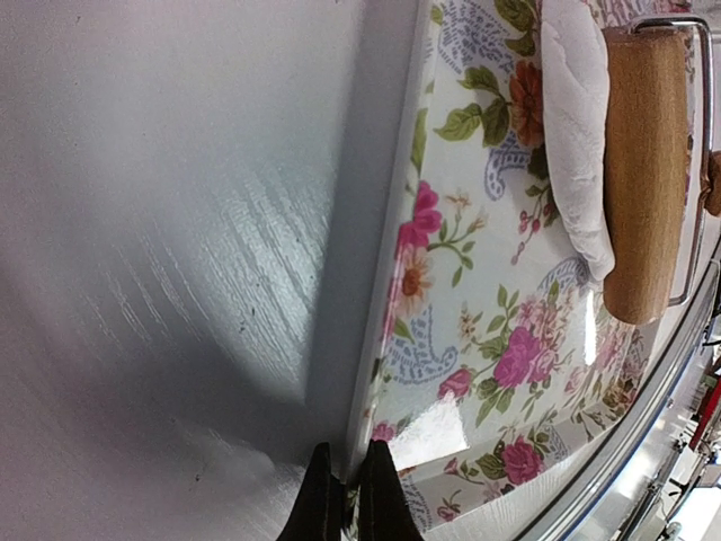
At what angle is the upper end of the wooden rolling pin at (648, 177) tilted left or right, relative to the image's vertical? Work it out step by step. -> Ends: upper (635, 28); lower (634, 323)
Result: 0 degrees.
